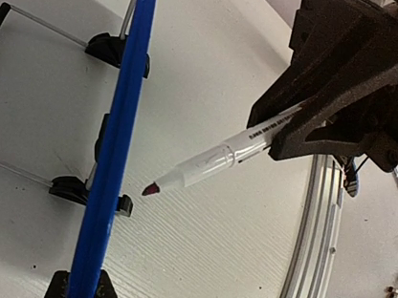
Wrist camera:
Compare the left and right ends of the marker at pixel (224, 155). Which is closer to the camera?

the left end

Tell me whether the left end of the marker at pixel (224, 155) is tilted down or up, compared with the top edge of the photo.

down

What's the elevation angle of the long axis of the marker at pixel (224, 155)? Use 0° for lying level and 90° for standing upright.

20 deg

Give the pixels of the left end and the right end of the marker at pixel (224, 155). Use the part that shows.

(143, 195) and (303, 111)

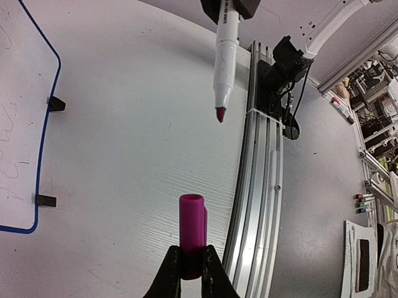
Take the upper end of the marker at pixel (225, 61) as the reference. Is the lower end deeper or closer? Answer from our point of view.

closer

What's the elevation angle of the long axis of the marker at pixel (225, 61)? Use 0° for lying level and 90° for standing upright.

21 deg

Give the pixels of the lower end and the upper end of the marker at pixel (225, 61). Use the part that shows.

(220, 121) and (229, 0)

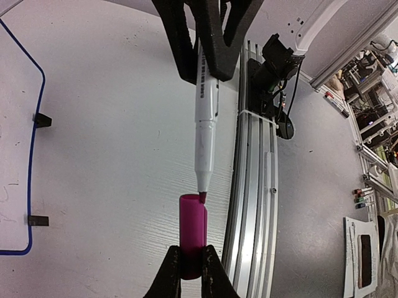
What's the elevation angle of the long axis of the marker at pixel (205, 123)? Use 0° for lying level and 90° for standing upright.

23 deg

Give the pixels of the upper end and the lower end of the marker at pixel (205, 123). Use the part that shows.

(206, 43) and (203, 203)

